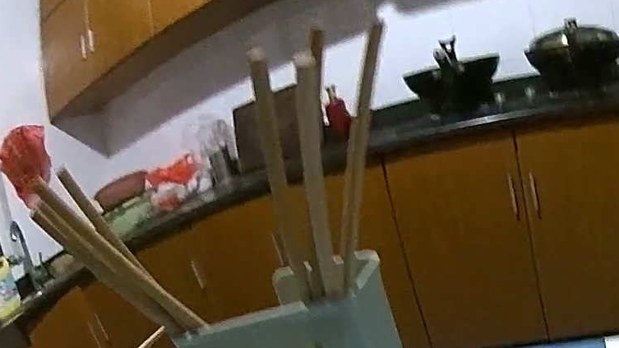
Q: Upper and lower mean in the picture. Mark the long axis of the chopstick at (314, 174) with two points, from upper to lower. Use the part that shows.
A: (307, 52) and (331, 296)
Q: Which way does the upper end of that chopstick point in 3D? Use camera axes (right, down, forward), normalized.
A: x=-0.13, y=-0.84, z=-0.53
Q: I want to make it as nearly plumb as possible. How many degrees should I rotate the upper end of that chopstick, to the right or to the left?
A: turn it 8 degrees left
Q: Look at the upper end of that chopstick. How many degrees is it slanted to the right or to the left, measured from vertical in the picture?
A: 6 degrees left
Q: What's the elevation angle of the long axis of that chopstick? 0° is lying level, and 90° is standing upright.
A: 61 degrees
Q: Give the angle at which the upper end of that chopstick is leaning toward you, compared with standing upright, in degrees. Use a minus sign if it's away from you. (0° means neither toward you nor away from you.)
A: 28
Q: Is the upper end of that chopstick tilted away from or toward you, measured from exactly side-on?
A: toward
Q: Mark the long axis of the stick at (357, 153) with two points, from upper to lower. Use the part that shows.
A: (379, 18) and (347, 291)
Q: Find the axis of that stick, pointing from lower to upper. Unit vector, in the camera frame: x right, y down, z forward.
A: x=0.02, y=-0.96, z=-0.27
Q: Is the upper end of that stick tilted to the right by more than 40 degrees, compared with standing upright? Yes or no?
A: no
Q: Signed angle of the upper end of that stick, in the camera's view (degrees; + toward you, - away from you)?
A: 14
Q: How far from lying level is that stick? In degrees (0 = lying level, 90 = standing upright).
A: 69 degrees
